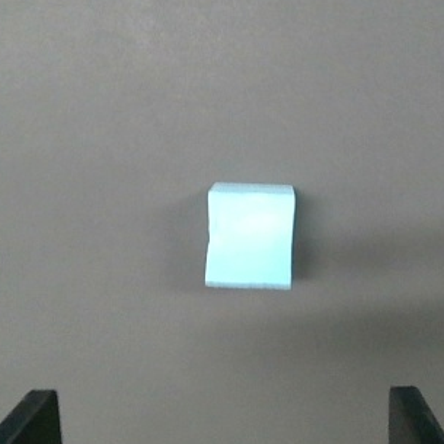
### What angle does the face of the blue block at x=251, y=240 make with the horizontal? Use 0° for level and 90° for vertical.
17 deg

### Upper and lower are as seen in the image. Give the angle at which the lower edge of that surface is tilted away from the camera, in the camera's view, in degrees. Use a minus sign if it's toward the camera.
-5

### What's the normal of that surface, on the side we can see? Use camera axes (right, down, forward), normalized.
[-0.02, -0.12, -0.99]

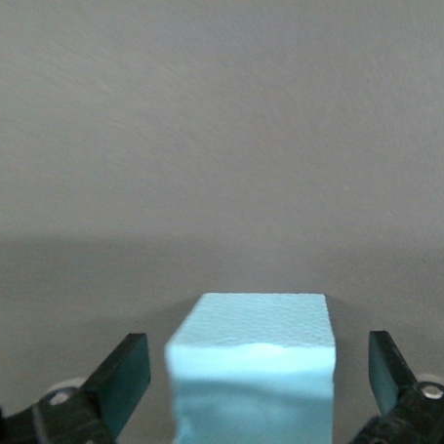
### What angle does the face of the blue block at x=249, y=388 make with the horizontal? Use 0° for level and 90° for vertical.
3 deg

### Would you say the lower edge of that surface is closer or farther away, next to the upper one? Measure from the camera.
farther away

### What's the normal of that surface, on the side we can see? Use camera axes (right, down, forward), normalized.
[-0.14, 0.17, -0.98]

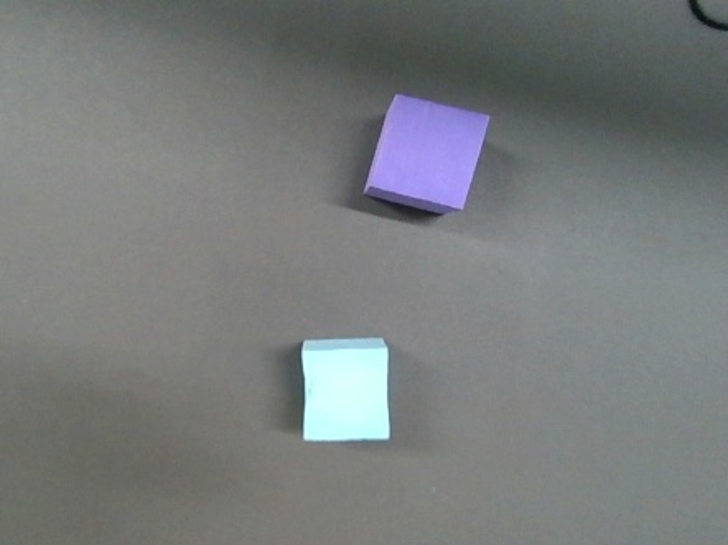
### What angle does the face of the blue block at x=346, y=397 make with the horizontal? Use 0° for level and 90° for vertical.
7 deg

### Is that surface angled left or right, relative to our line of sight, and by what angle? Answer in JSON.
{"direction": "right", "degrees": 1}

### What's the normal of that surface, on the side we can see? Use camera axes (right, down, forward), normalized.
[0.04, -0.10, -0.99]

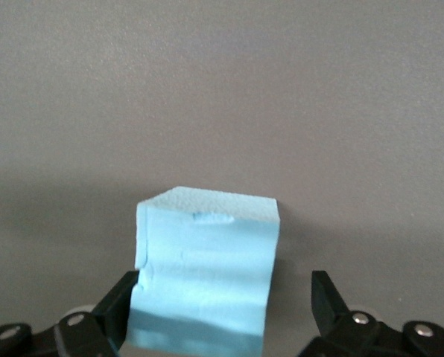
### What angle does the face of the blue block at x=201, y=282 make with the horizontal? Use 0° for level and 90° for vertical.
4 deg

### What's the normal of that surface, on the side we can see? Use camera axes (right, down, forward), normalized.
[-0.11, 0.03, -0.99]

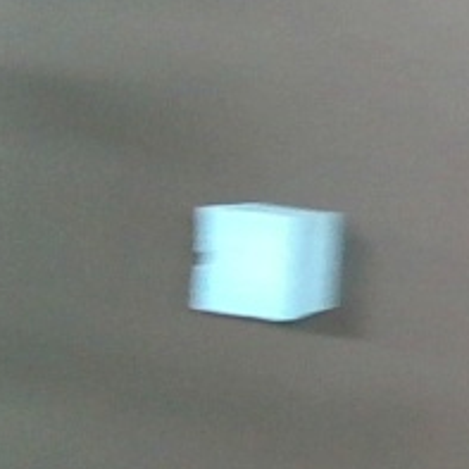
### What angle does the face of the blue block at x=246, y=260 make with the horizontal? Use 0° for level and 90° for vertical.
2 deg

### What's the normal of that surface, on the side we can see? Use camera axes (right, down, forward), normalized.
[-0.47, 0.05, -0.88]

